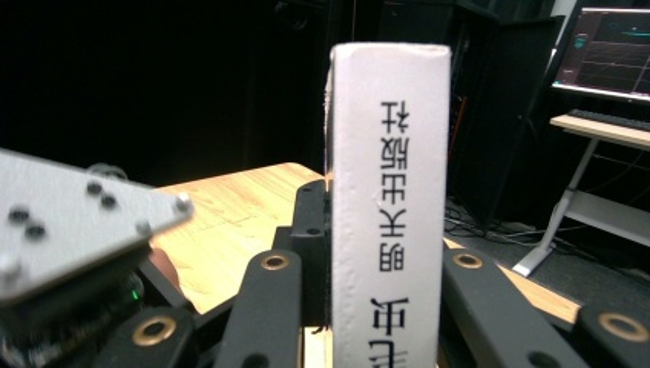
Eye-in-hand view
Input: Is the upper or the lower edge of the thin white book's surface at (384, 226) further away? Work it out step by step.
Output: Normal (right, down, forward): (0.04, 0.16, -0.99)
Result: the lower edge
